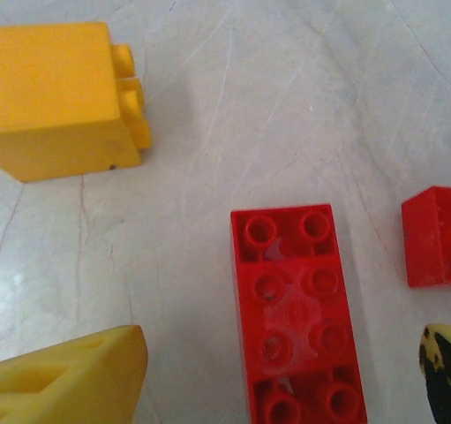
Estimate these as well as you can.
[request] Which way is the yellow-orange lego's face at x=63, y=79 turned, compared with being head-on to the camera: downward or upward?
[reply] upward
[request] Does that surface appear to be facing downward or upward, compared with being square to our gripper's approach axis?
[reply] upward
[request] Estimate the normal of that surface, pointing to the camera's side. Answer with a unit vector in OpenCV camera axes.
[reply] [0.04, -0.26, -0.96]
